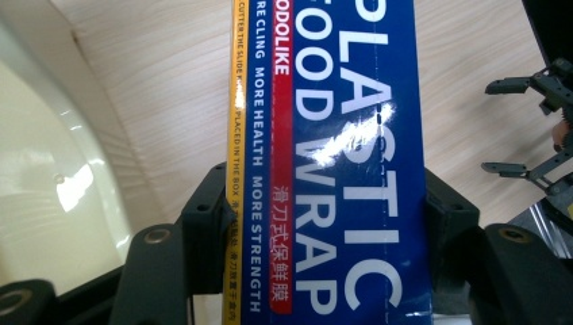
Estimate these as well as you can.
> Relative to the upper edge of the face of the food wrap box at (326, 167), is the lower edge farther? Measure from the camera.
no
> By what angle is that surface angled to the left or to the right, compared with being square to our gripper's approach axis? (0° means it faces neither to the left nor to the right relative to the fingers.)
4° to the right
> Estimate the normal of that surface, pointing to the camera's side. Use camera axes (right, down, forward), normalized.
[0.06, -0.16, -0.98]
